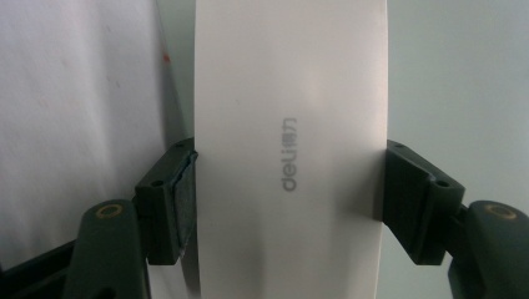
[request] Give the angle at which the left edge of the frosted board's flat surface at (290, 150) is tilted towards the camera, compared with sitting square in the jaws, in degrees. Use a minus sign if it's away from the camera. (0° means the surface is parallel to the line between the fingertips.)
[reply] -1
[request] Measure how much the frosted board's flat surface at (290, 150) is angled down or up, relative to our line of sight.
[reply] 3° down.
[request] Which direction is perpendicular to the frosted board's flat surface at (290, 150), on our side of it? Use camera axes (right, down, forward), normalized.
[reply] (-0.01, 0.04, -1.00)
